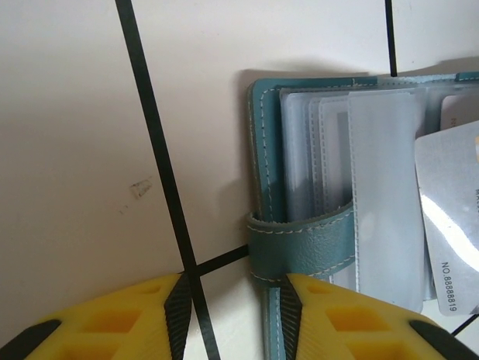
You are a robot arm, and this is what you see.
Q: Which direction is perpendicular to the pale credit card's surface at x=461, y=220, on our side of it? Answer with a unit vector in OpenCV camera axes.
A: x=0.16, y=0.19, z=-0.97
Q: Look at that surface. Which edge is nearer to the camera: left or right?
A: left
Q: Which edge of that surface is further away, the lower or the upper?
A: lower
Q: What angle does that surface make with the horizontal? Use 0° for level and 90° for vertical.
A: 19 degrees
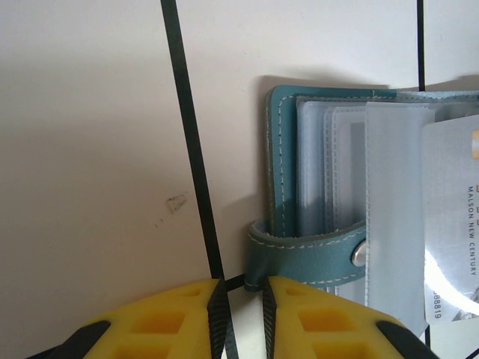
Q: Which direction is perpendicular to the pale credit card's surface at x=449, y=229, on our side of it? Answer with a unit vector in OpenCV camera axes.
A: x=0.26, y=0.16, z=-0.95
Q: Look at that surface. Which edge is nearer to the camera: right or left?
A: left
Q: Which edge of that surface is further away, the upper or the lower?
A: lower
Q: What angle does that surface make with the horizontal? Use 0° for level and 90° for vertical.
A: 11 degrees
